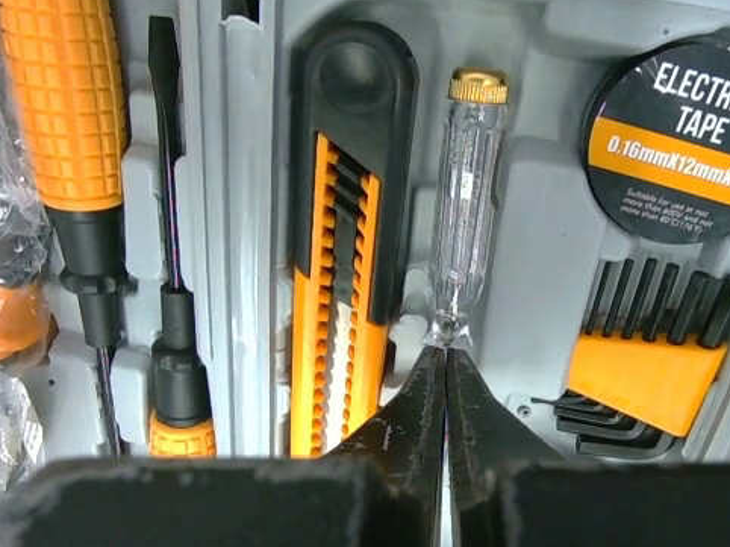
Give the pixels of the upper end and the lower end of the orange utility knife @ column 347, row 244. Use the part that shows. column 361, row 21 and column 335, row 457
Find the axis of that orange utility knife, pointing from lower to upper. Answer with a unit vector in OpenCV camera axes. (0.07, -0.90, -0.42)
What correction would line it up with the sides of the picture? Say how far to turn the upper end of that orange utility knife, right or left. turn it left by 3°
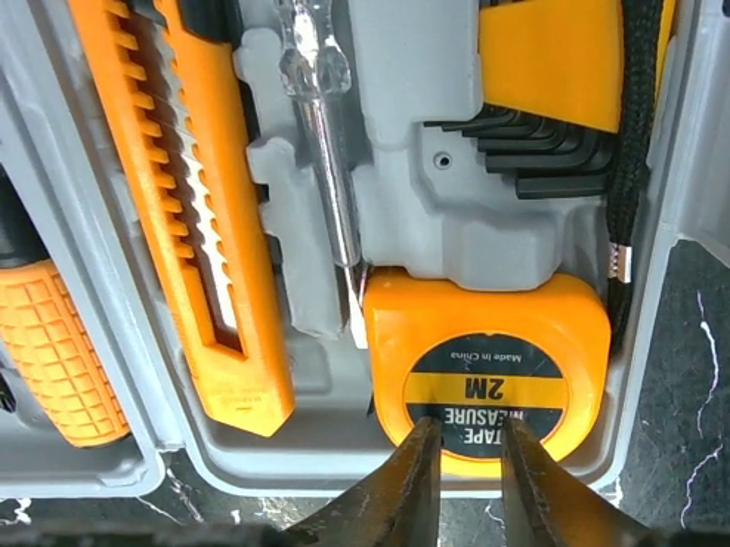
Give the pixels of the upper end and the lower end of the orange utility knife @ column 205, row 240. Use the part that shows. column 143, row 0 and column 258, row 438
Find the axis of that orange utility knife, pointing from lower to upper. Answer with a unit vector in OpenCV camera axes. (-0.12, -0.94, -0.32)
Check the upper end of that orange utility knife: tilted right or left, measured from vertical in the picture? left
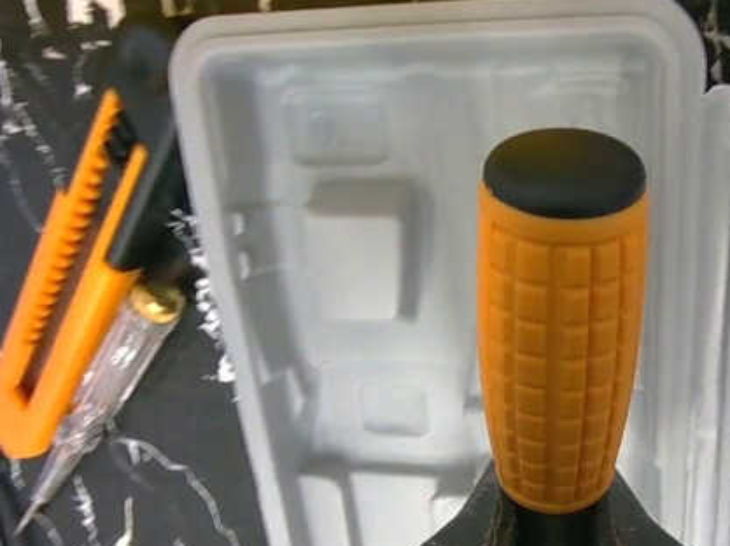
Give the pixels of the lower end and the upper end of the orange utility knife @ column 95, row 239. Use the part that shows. column 10, row 457 and column 179, row 24
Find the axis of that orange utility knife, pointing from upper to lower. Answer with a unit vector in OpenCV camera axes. (-0.47, 0.74, 0.48)
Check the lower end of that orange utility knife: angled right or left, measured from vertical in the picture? left
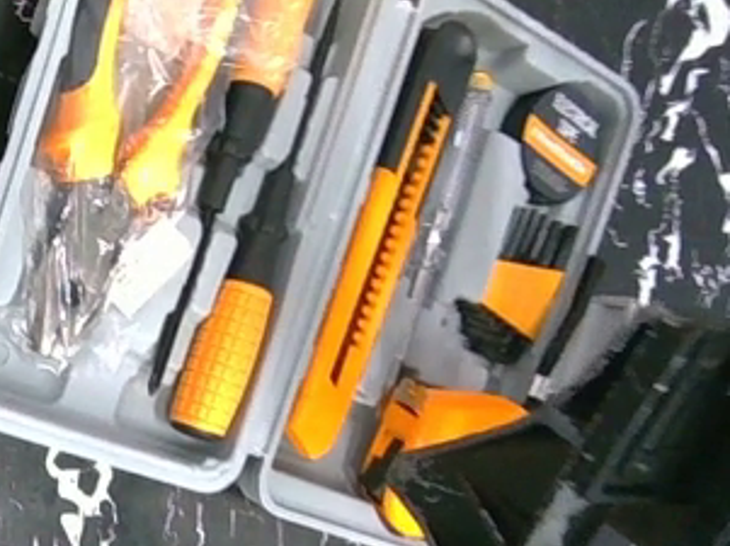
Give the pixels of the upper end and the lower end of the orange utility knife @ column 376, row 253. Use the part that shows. column 456, row 22 and column 305, row 456
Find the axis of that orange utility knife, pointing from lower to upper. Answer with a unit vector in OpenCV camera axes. (0.28, -0.94, 0.19)
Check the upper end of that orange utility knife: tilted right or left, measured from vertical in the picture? right
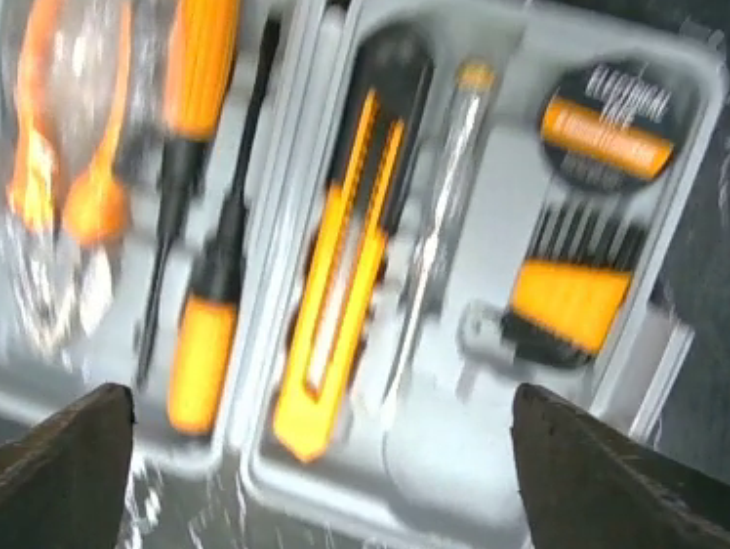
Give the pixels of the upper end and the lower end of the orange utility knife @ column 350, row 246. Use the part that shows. column 408, row 24 and column 294, row 458
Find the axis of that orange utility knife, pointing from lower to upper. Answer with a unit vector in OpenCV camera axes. (0.25, -0.93, -0.26)
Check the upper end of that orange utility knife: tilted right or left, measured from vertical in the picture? right
